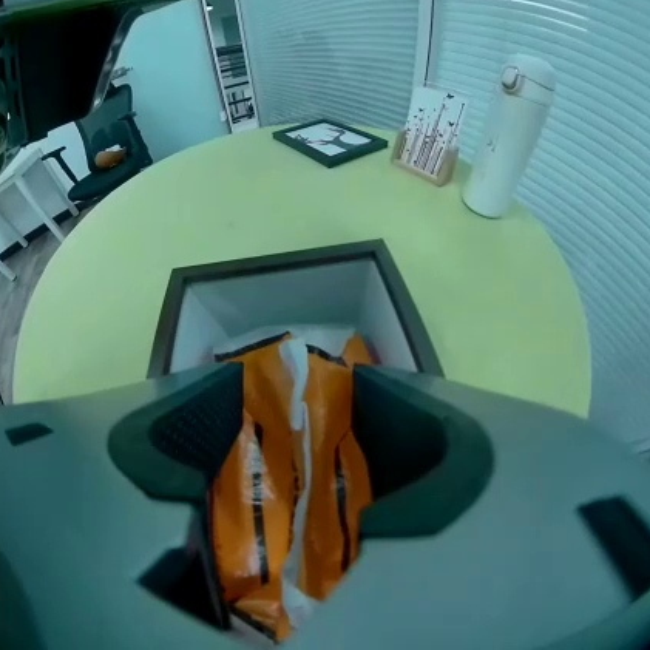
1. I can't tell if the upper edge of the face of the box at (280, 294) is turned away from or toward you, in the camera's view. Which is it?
toward
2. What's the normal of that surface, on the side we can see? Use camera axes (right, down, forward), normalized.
[0.19, 0.76, -0.62]
